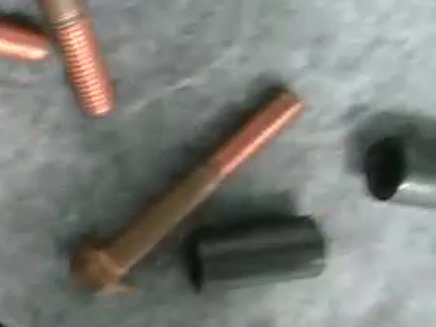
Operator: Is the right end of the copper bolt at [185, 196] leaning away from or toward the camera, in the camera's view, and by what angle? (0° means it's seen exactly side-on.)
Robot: Away by 1°.
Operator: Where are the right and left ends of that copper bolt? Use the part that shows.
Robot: [298, 97] and [83, 285]
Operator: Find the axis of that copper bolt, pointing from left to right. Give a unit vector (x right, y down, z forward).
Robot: [0.73, -0.68, 0.07]
